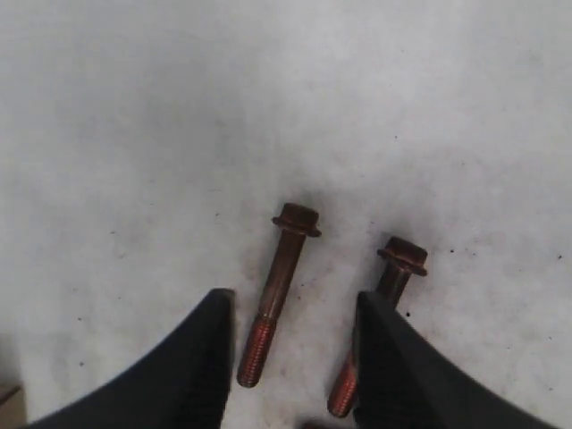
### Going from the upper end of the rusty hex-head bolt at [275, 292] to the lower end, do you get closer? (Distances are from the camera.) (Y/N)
N

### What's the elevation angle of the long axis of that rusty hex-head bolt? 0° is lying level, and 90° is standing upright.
4 deg

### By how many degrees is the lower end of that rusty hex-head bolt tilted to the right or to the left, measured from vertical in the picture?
18 deg to the left

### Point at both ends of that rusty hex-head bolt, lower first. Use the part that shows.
[245, 387] and [302, 206]

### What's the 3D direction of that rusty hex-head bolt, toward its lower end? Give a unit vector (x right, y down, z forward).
[-0.30, 0.95, 0.11]

